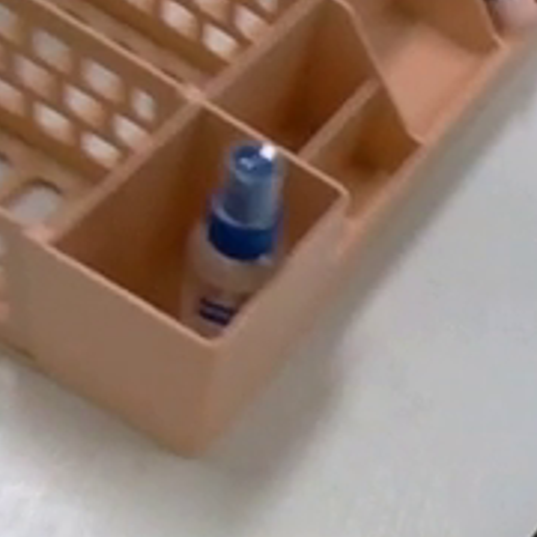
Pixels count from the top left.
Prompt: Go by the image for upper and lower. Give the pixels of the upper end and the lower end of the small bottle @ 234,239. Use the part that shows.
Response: 270,144 and 199,333

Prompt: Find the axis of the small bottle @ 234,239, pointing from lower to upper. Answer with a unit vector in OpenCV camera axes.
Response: [0.27, -0.65, -0.71]

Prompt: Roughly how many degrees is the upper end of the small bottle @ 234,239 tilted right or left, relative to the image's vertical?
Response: right by 21°

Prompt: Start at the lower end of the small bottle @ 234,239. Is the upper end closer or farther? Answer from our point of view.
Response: closer

